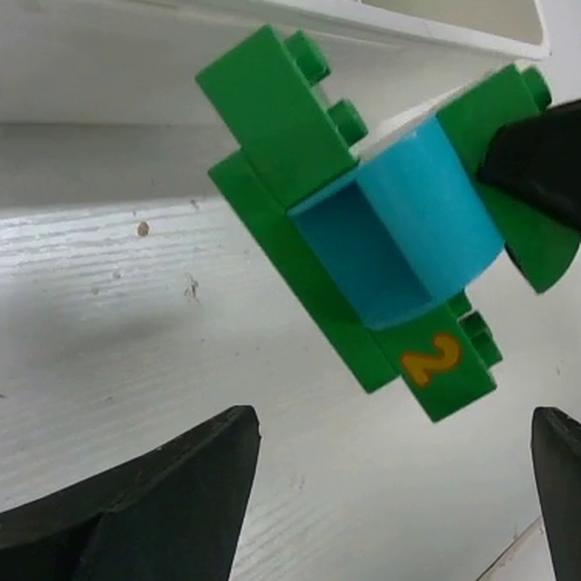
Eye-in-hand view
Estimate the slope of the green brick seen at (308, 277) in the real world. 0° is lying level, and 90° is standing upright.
2°
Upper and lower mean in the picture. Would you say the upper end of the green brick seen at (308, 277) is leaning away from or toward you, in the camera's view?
toward me
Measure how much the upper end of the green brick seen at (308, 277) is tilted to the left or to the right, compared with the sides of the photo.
36° to the left
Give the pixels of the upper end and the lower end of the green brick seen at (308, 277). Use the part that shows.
(224, 160) and (385, 384)
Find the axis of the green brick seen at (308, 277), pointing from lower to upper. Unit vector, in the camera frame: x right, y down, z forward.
x=-0.58, y=-0.80, z=-0.14
